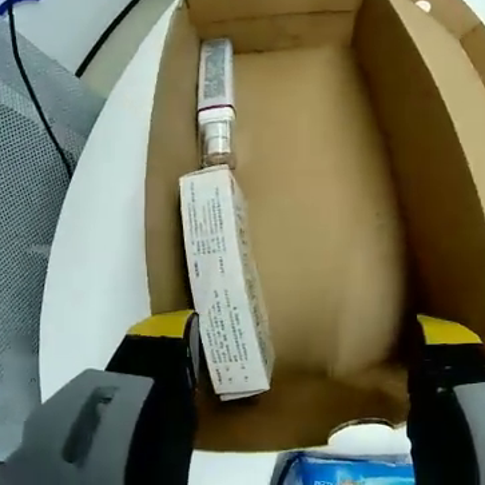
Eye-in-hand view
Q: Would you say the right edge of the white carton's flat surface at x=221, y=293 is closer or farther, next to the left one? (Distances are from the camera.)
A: Closer
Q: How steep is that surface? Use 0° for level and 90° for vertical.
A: 2°
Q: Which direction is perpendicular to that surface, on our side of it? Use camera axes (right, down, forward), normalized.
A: [-0.13, -0.14, -0.98]
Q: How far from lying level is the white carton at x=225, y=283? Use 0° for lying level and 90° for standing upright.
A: 1°
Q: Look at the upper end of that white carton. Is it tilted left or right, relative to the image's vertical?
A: Left
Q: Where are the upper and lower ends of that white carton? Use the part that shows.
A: x=209, y=167 and x=251, y=396
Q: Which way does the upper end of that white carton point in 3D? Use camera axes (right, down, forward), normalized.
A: [-0.16, -0.98, 0.15]
